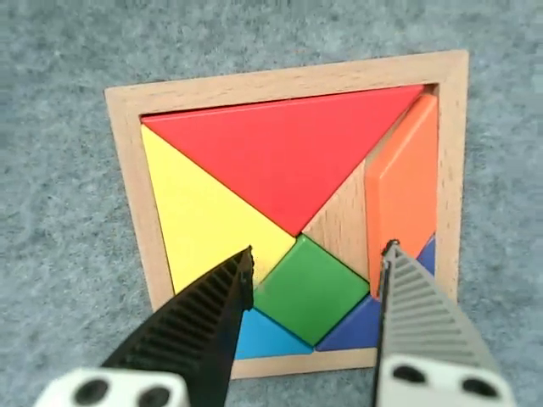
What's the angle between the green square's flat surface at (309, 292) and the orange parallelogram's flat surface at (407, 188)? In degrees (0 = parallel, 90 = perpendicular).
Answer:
9 degrees
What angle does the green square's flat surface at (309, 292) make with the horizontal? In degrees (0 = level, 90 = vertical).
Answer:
3 degrees
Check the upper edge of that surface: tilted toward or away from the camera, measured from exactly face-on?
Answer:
toward
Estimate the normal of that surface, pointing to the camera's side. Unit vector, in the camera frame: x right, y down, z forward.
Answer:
(-0.02, 0.33, -0.94)
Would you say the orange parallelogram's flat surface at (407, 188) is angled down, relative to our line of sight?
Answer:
yes
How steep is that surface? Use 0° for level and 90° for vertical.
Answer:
7 degrees
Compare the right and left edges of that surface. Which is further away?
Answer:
right
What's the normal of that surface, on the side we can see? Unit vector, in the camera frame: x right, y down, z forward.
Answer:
(0.12, 0.26, -0.96)
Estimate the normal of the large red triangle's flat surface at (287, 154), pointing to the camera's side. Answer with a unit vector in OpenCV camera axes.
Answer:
(0.01, 0.26, -0.97)
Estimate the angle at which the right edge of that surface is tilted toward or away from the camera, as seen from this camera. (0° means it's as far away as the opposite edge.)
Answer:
3 degrees away
